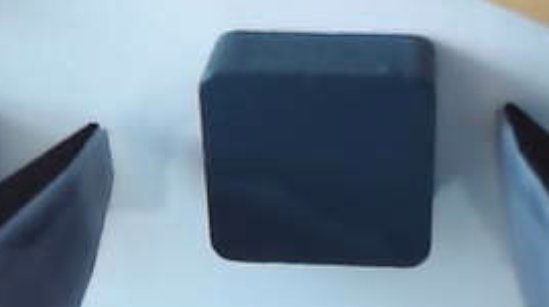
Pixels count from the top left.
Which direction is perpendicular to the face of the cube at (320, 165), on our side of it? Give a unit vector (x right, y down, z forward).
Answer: (-0.12, 0.56, -0.82)
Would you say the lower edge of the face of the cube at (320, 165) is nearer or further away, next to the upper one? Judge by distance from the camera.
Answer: further away
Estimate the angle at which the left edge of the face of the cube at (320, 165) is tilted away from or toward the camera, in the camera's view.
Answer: 5° away from the camera
